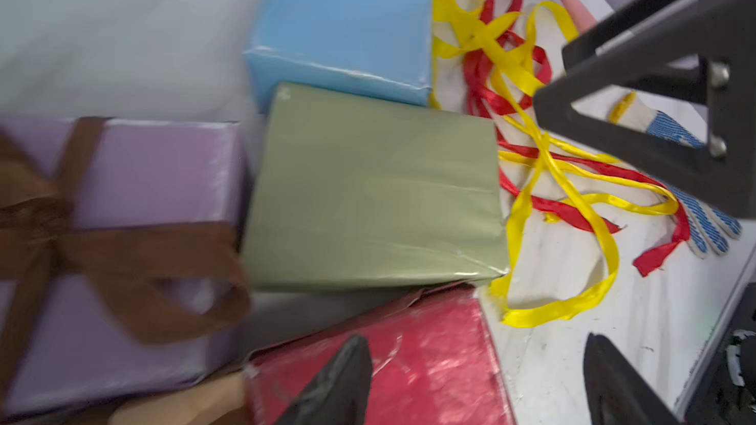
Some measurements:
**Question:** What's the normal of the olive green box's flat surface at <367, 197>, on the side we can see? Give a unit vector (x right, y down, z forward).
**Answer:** x=0.06, y=-0.31, z=-0.95

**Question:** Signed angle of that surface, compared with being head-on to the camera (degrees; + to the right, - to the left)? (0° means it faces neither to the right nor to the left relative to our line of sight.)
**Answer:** 2

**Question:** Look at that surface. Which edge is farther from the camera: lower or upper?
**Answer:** the upper edge

